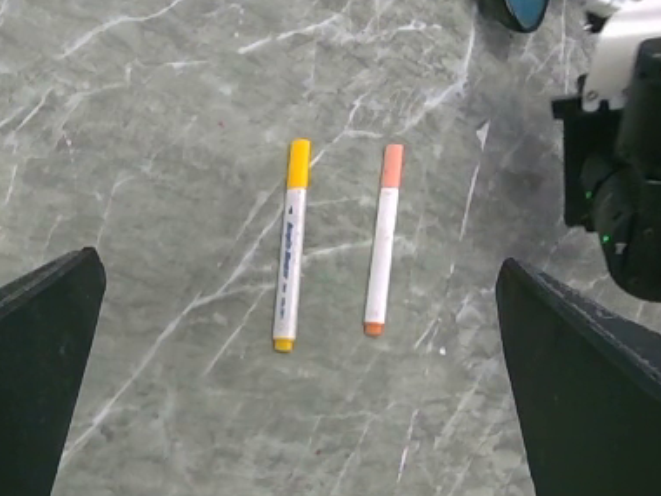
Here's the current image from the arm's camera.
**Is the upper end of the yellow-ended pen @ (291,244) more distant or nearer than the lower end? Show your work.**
Ends: upper (300,139); lower (282,351)
Axis, lower to upper (right, down, forward): [0.07, -0.98, 0.16]
Result: More distant

